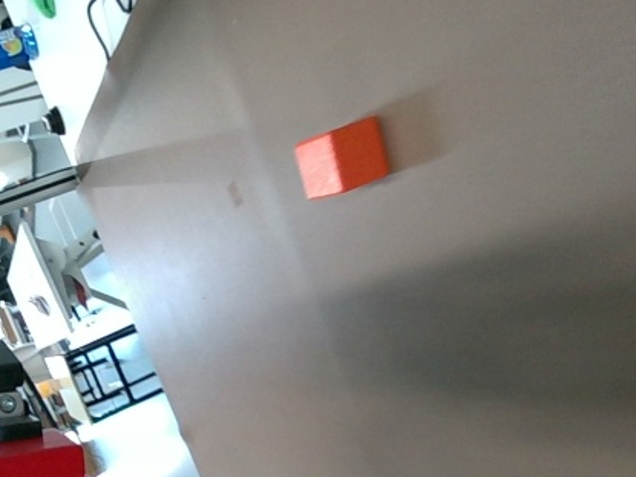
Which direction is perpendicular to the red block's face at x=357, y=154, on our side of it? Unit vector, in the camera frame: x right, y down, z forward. [0.54, -0.03, -0.84]
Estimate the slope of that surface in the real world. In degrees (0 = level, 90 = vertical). 88 degrees.
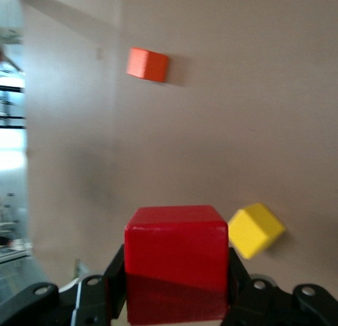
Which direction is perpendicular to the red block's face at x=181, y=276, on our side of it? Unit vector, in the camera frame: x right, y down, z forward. [-0.05, 0.03, -1.00]
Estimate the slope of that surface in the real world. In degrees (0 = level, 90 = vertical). 47 degrees.
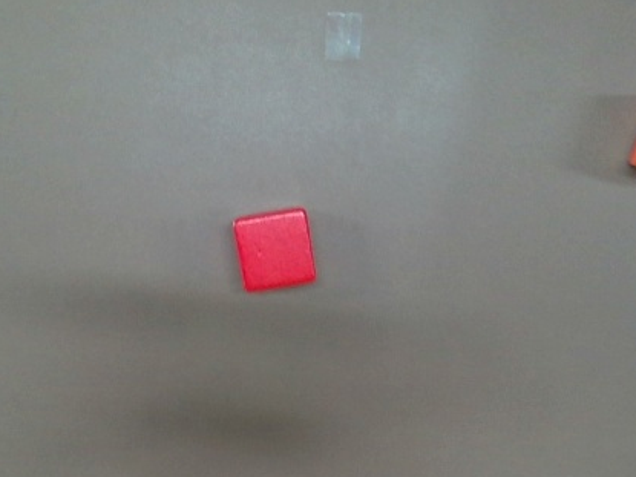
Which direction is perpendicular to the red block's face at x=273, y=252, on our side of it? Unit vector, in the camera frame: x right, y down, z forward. [0.10, 0.08, -0.99]
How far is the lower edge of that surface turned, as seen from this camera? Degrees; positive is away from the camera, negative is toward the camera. 6
